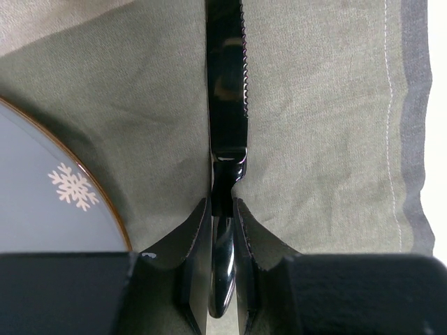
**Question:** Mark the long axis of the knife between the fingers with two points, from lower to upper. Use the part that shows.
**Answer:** 222,317 and 227,0

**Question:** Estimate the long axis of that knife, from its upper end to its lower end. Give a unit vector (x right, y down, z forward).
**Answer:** (-0.01, 0.97, 0.25)

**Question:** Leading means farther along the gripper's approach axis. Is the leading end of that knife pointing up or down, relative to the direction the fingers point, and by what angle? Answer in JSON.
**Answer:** {"direction": "up", "degrees": 55}

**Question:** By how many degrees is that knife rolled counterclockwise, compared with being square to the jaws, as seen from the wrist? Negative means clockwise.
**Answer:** -1

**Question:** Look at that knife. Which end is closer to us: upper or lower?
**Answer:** The upper end.

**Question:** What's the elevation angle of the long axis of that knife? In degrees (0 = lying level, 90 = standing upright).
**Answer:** 4 degrees.

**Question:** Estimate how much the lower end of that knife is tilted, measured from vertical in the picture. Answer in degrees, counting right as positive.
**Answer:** -1

